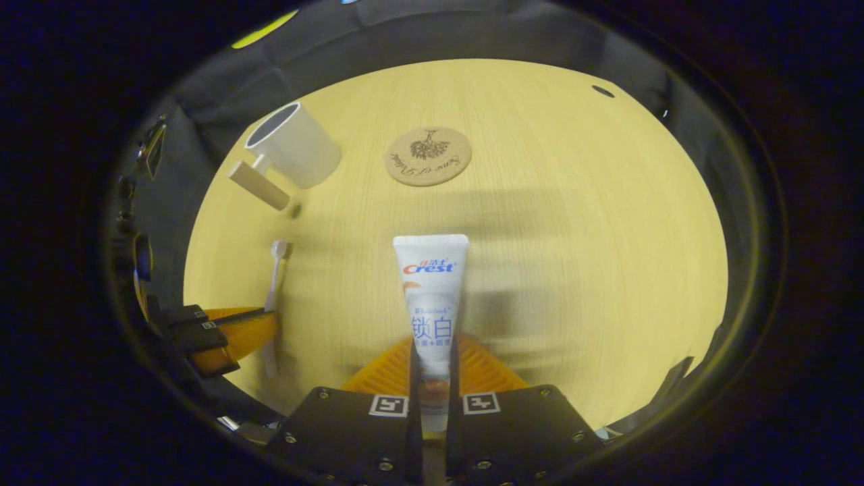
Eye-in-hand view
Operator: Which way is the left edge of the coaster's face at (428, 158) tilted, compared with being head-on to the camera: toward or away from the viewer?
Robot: away
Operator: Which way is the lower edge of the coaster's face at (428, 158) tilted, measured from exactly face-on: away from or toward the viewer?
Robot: toward
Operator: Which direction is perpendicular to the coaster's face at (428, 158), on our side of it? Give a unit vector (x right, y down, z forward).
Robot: x=-0.15, y=-0.31, z=-0.94
